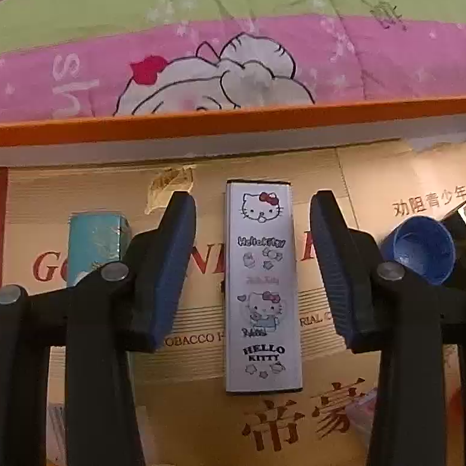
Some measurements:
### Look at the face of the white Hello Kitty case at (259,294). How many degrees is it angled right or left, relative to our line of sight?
right by 11 degrees

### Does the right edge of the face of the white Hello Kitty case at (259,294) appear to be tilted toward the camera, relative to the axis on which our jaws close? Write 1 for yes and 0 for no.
0

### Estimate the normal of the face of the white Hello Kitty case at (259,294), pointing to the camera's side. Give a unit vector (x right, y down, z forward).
[0.12, -0.28, -0.95]

